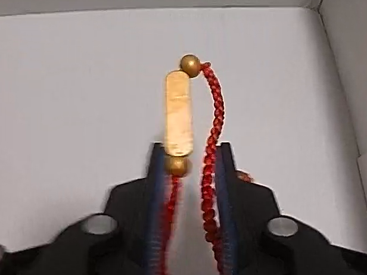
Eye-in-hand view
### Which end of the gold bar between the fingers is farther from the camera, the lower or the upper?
The upper end

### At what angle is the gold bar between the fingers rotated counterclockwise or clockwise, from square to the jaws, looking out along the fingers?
3 degrees counterclockwise

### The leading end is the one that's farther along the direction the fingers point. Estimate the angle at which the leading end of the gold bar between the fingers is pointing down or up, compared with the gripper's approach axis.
48 degrees up

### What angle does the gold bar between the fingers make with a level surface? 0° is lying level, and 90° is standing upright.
6 degrees

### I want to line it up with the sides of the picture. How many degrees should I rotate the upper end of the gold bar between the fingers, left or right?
Turn it 1 degree right

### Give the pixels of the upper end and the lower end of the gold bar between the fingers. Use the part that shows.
<177, 69> and <178, 157>

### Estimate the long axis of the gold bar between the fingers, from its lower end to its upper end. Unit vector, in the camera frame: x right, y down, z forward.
(-0.02, -0.96, 0.28)

